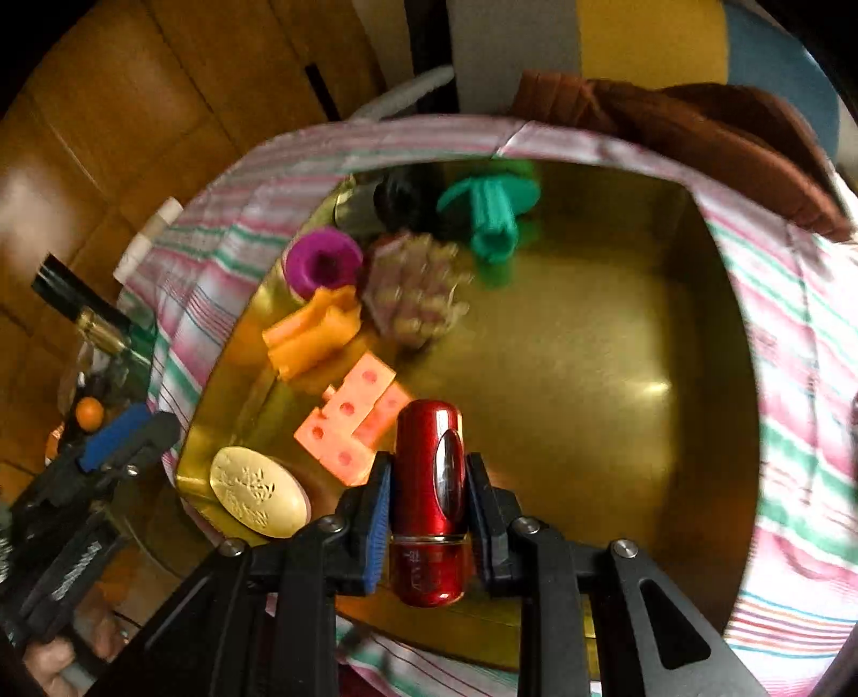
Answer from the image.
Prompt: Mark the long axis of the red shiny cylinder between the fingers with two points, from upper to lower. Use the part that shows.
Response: (428,400) and (426,607)

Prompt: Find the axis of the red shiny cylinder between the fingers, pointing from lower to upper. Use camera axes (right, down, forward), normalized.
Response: [0.01, -0.87, 0.50]

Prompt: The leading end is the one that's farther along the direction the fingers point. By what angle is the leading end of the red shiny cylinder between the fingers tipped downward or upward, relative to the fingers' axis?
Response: 50 degrees upward

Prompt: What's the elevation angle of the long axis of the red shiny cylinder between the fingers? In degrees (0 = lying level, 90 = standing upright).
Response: 1 degree

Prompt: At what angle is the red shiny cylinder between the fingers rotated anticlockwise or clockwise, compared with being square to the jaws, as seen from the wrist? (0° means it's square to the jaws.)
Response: 1 degree clockwise

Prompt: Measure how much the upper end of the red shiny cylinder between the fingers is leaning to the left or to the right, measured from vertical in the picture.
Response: 1 degree to the right

